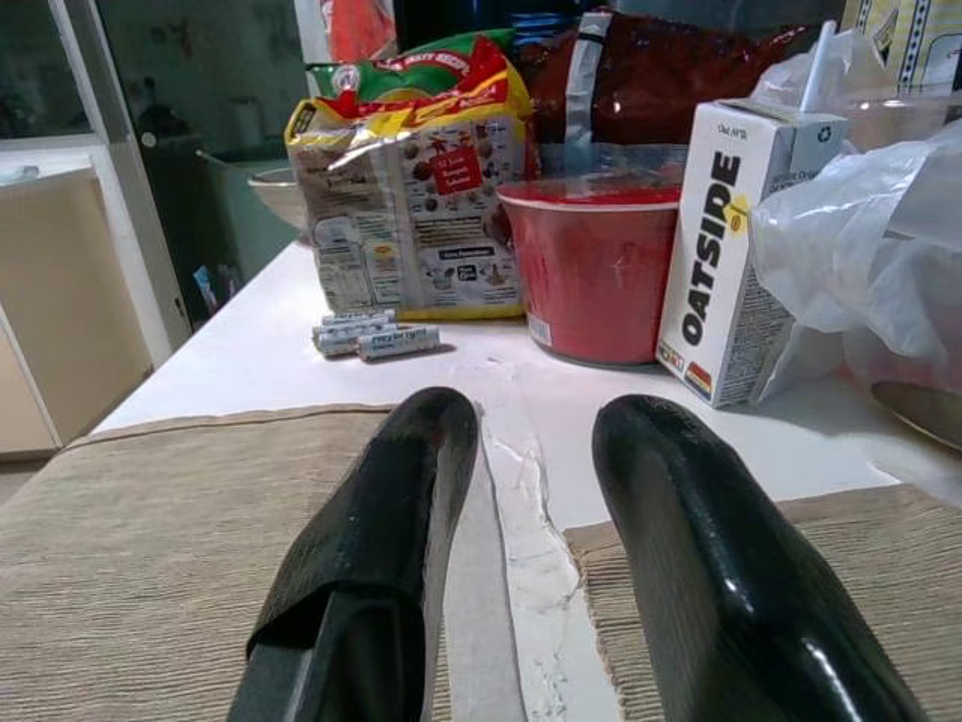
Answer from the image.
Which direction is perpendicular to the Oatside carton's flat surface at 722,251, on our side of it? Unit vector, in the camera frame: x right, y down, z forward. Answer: (-0.94, 0.20, -0.27)
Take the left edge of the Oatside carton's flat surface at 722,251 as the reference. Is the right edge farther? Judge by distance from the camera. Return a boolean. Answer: false
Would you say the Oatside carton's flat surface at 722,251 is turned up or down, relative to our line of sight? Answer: down
